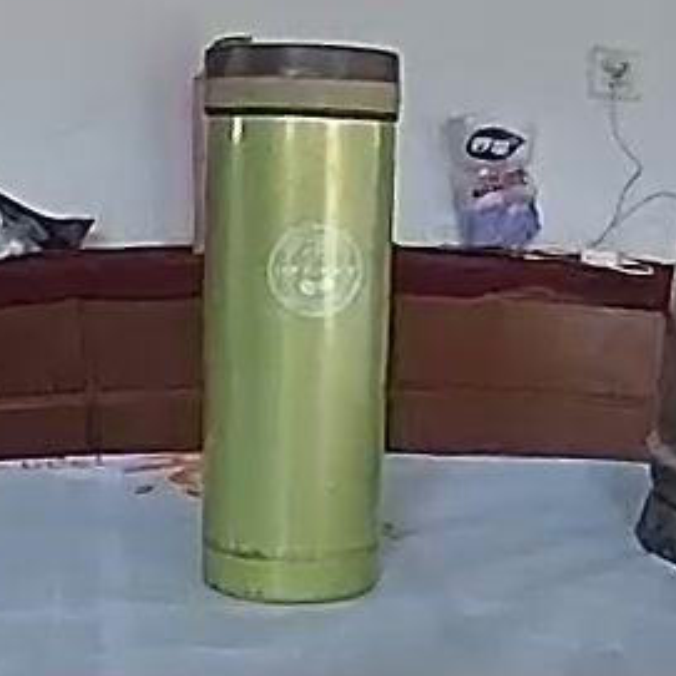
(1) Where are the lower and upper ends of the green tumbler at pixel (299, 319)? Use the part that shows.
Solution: (291, 600) and (306, 42)
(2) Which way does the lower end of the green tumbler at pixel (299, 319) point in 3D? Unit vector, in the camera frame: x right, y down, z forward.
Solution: x=-0.04, y=0.99, z=0.10
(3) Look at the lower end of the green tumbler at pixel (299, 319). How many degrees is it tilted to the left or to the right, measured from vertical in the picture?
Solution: 2° left
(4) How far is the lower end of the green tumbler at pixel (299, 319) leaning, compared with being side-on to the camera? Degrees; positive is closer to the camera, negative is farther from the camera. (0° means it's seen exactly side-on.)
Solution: -5
